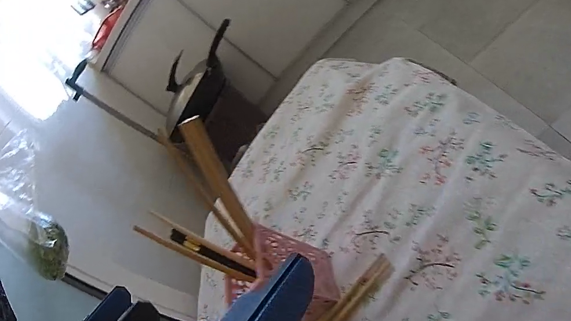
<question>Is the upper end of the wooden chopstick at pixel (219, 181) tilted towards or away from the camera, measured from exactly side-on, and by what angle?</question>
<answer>Towards by 25°.</answer>
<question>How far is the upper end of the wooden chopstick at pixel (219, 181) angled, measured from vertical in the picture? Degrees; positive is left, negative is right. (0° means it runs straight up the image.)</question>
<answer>28</answer>
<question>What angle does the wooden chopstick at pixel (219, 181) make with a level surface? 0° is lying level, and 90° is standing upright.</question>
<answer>58°.</answer>
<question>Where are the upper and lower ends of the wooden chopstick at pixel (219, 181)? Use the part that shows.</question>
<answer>(189, 118) and (254, 241)</answer>
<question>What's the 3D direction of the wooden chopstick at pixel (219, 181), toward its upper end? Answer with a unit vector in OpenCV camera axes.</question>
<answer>x=-0.37, y=-0.82, z=-0.44</answer>
